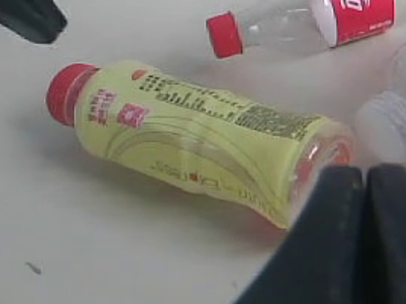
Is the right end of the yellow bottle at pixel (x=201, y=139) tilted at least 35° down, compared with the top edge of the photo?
No.
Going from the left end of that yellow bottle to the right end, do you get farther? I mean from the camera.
No.
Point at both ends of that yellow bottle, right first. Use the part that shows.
(x=343, y=187) and (x=49, y=88)
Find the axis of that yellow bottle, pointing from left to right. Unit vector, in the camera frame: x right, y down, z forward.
(0.75, 0.28, -0.59)
